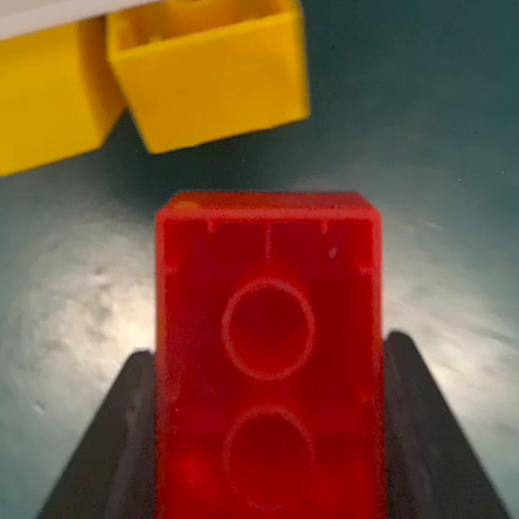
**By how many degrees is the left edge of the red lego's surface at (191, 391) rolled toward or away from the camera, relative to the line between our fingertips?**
3° away

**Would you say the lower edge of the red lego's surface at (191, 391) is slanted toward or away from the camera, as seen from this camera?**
away

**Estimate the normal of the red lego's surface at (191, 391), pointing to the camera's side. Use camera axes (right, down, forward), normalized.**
x=-0.03, y=0.31, z=-0.95

